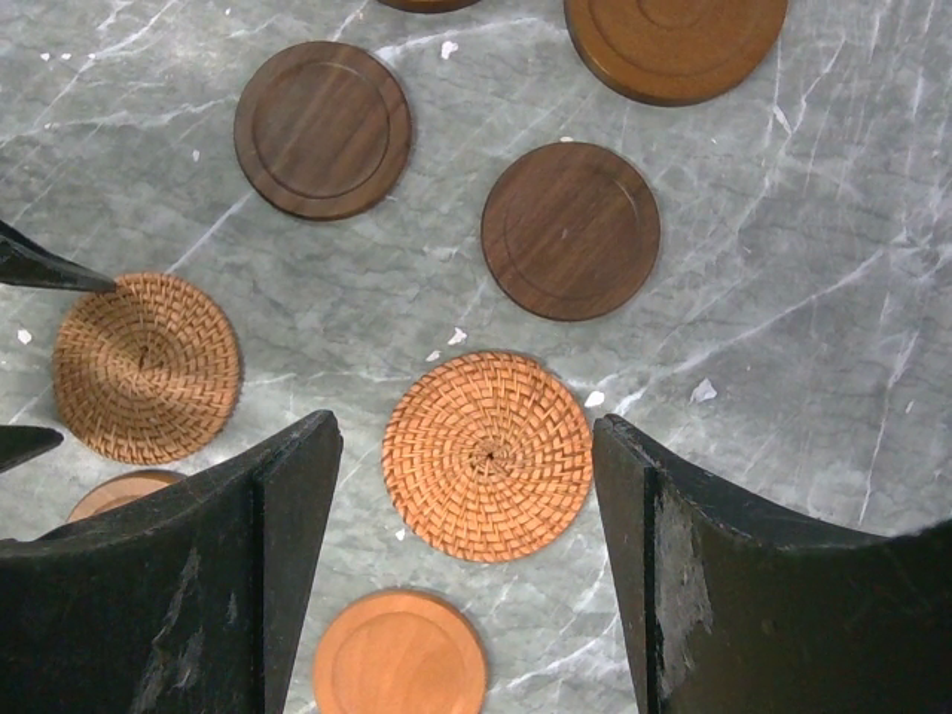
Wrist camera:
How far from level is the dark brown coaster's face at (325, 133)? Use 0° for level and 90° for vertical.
1 degree

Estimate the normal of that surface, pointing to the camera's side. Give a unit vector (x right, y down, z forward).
(-0.03, 0.02, -1.00)

